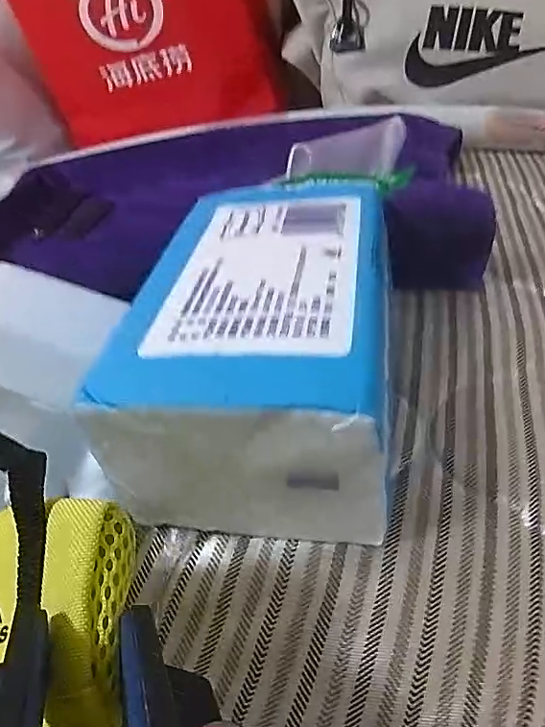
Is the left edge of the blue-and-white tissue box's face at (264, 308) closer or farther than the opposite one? farther
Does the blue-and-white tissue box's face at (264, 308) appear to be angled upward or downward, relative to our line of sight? upward
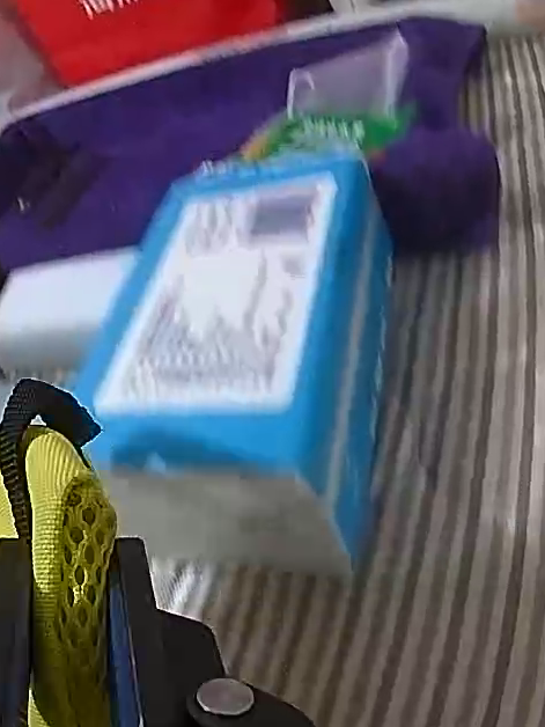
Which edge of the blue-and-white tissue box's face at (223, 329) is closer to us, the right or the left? the right edge
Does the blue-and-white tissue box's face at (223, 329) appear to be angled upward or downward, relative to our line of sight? upward
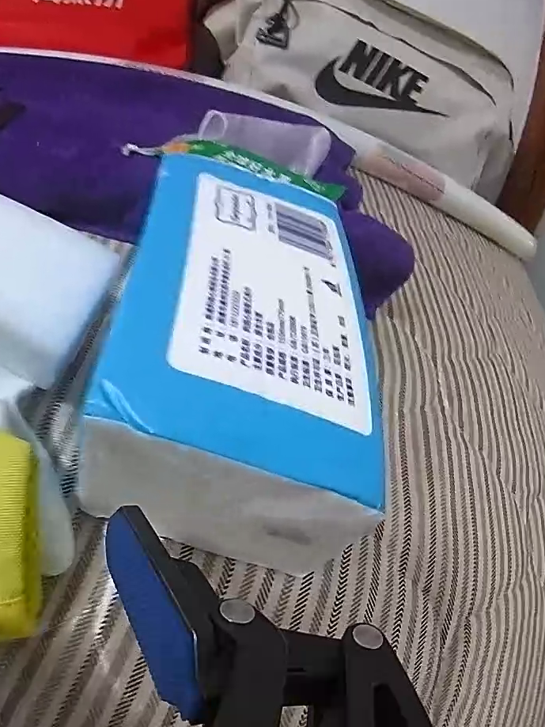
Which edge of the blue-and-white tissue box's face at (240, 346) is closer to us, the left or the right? the left edge
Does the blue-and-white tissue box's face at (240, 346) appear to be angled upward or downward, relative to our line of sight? upward
